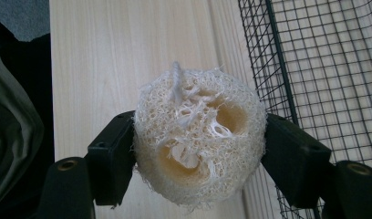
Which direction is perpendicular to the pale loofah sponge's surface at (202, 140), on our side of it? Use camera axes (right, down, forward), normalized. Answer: [0.03, 0.05, -1.00]
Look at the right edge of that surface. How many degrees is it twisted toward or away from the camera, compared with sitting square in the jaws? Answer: Toward by 1°
